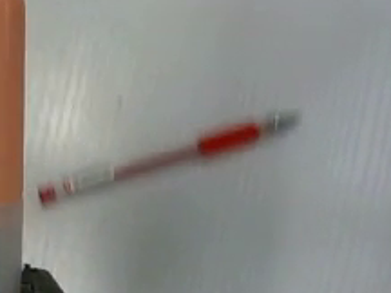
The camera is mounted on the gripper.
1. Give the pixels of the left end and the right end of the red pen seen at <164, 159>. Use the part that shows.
<39, 196> and <299, 118>
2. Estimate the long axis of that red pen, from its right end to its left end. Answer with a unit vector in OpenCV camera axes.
[-0.91, 0.27, -0.32]
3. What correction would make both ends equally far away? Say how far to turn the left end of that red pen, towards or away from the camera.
turn it 16° away from the camera
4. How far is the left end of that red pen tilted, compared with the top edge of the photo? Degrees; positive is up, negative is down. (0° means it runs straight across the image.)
-17
